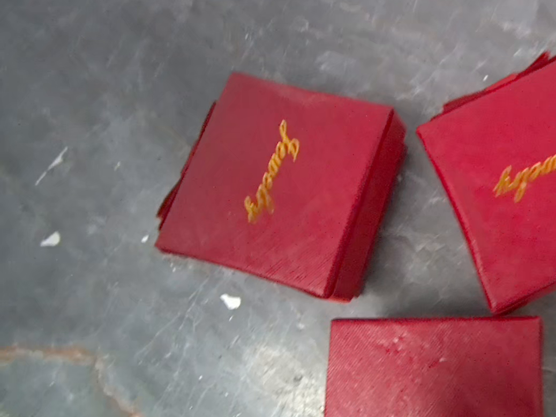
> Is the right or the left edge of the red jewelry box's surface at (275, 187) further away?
the left edge
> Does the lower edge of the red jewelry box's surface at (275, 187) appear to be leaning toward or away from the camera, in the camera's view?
toward the camera
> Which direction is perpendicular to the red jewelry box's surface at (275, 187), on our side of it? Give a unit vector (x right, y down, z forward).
[-0.56, -0.30, -0.77]
